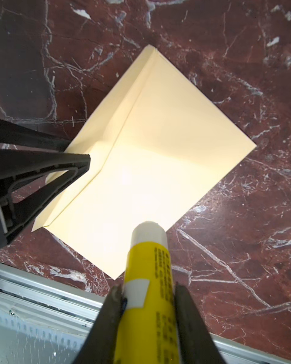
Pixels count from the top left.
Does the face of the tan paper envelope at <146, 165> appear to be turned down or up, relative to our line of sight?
down

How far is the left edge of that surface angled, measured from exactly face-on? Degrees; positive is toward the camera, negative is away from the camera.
-10

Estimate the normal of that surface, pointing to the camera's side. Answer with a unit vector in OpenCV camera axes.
x=-0.16, y=0.43, z=-0.89

